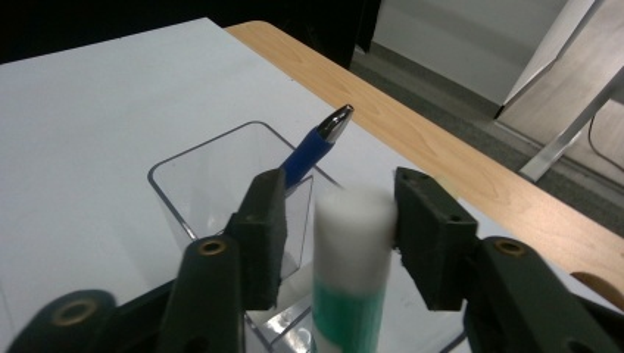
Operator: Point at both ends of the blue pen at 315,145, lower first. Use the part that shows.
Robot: 280,184 and 351,106
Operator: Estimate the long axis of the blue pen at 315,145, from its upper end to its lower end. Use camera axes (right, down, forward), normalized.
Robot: x=-0.57, y=0.58, z=0.58
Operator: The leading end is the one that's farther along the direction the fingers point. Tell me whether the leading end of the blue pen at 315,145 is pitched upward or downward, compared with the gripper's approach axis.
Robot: down
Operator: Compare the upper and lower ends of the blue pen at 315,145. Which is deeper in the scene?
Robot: lower
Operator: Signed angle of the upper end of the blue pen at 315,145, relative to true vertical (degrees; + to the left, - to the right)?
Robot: -26
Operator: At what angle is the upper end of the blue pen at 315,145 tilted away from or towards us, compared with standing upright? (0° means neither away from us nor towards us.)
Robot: 7 degrees away
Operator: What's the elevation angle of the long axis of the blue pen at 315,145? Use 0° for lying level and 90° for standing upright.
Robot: 63 degrees
